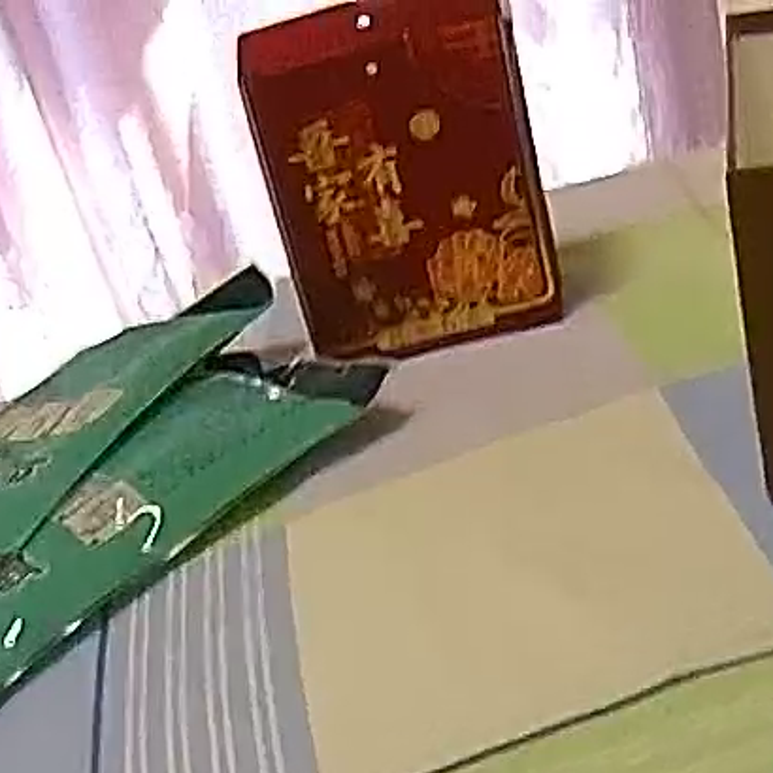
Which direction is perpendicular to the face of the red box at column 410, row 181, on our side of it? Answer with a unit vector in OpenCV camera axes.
[-0.08, 0.43, -0.90]
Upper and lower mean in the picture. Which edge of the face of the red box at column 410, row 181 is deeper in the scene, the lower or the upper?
the lower edge
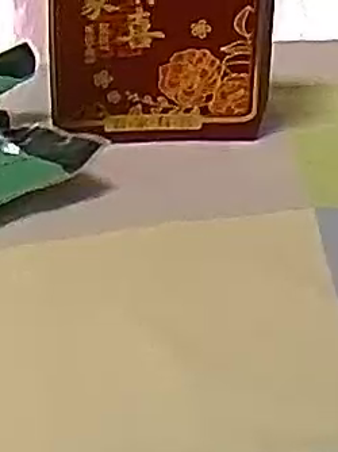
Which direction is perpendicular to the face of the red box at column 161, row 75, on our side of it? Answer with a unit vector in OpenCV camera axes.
[-0.16, 0.45, -0.88]
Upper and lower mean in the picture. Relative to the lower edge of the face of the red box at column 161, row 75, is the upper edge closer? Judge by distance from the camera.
yep
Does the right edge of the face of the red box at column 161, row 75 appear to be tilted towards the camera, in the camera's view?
yep
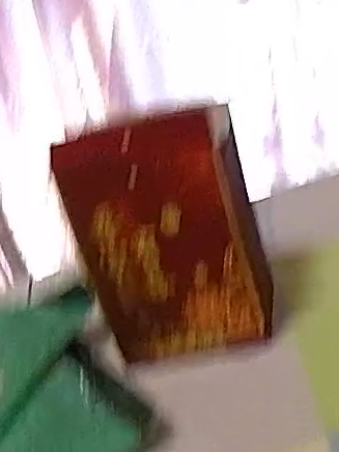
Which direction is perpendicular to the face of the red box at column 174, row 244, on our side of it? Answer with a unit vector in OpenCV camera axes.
[-0.16, 0.53, -0.83]
